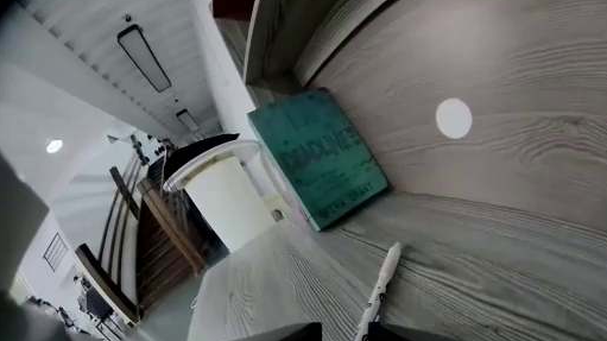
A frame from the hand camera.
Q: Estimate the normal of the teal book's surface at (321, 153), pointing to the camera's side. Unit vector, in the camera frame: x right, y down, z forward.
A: (0.09, -0.37, -0.92)
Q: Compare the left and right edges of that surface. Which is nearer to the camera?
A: Left.
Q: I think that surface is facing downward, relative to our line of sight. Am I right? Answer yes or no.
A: No.
